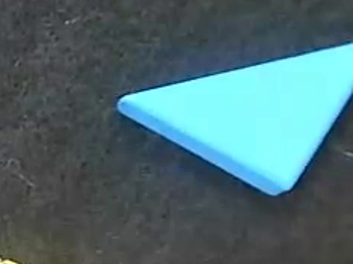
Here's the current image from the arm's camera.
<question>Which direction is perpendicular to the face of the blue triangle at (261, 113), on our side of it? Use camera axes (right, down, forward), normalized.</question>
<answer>[0.13, -0.27, -0.95]</answer>
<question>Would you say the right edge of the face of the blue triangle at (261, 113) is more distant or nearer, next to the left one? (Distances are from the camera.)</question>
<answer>more distant</answer>
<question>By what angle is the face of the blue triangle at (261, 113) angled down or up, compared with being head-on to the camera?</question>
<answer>17° up</answer>
